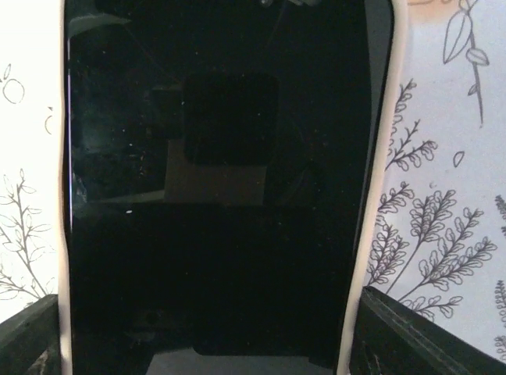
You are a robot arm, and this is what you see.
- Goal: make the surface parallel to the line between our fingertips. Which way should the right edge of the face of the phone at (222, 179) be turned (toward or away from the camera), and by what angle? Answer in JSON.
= {"turn": "toward", "degrees": 3}
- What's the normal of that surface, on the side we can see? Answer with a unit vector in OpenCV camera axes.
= x=0.16, y=0.16, z=-0.98
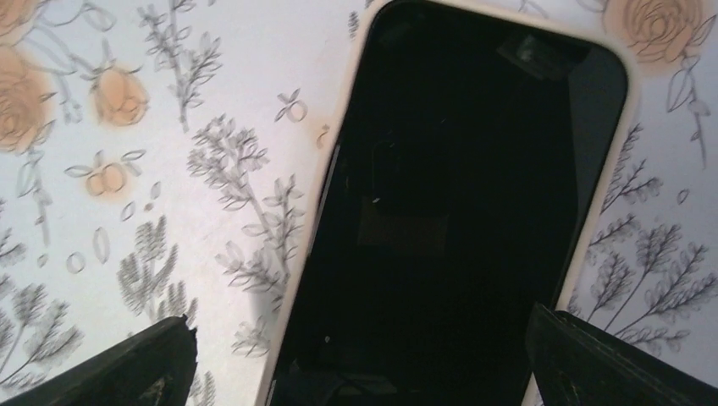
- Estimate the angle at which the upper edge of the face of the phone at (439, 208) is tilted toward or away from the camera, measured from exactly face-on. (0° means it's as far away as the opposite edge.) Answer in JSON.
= {"direction": "toward", "degrees": 5}
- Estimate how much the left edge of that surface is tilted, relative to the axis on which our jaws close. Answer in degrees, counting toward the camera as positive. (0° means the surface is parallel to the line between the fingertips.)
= -2
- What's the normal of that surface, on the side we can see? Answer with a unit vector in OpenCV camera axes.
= x=-0.08, y=0.07, z=-0.99
